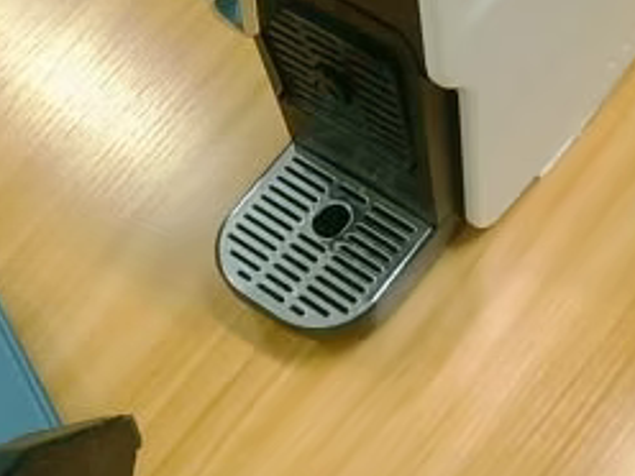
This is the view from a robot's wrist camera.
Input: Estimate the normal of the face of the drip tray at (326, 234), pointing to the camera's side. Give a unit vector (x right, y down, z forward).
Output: x=-0.20, y=-0.54, z=-0.82
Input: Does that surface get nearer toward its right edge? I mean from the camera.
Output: Yep
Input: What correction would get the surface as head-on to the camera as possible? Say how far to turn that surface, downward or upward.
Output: Turn it downward by 34 deg
